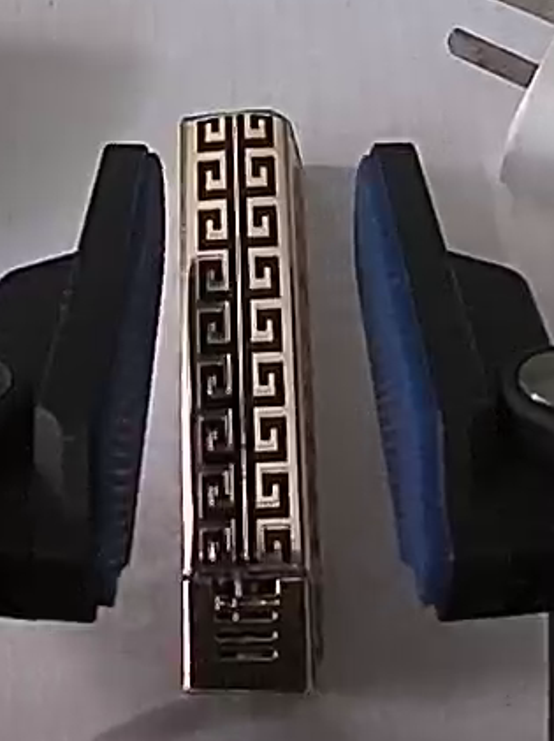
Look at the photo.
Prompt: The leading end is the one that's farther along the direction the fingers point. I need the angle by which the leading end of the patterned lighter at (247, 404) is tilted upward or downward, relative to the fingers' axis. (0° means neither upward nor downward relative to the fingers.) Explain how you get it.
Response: Ends: upper (240, 111); lower (254, 692)
Axis, lower to upper (right, down, forward): [-0.03, -0.97, 0.22]
Fingers: [-0.03, -0.64, 0.77]
Result: 37° up

